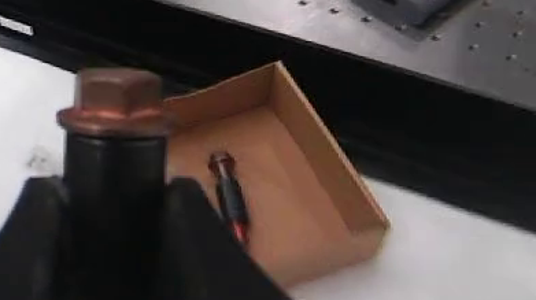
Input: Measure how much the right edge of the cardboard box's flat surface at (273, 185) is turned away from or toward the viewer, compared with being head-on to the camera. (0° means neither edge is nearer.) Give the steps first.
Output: Normal (right, down, forward): (0.06, -0.56, -0.83)
Result: away from the viewer by 5°
